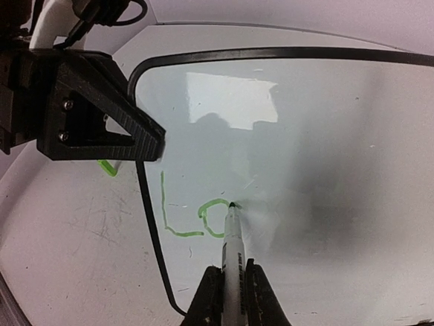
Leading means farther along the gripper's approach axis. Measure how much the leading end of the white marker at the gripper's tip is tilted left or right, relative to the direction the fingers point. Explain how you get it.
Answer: Ends: upper [231, 202]; lower [235, 325]
Axis, lower to upper (right, down, forward): (0.05, -0.25, 0.97)
Fingers: (0.05, -0.49, 0.87)
Result: 1 deg left
